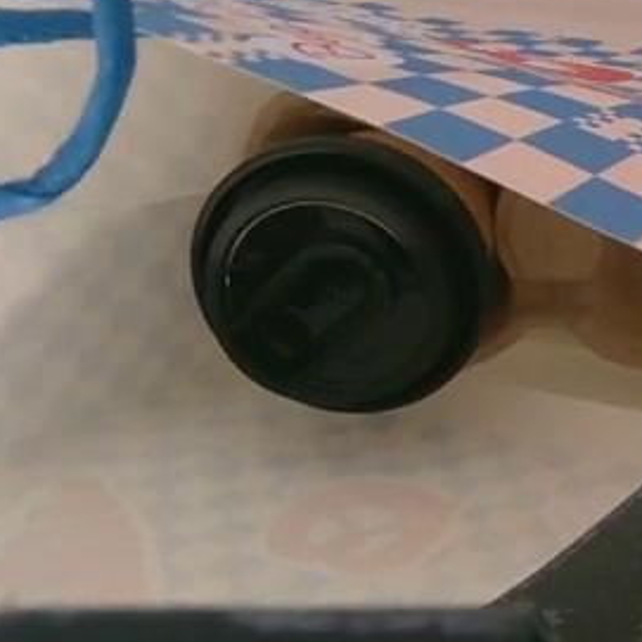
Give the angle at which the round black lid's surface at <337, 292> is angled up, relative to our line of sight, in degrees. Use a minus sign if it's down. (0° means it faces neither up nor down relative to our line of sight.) -19
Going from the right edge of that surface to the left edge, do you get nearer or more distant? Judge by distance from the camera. More distant.
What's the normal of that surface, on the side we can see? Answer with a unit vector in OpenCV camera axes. [-0.35, 0.33, -0.88]
